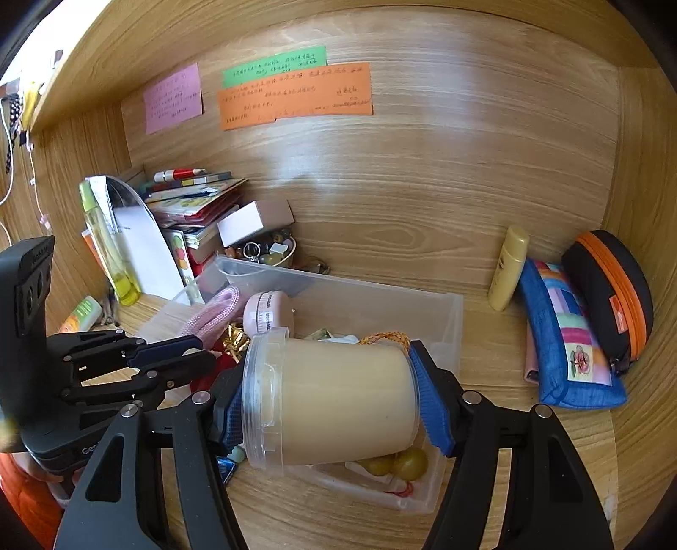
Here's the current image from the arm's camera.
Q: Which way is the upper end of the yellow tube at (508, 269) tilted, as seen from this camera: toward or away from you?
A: Toward me
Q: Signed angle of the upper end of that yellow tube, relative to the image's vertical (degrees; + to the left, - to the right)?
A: -18
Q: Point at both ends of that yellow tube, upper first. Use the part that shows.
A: (520, 228) and (493, 309)
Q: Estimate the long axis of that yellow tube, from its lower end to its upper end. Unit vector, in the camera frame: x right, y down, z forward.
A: [-0.07, -0.81, -0.59]
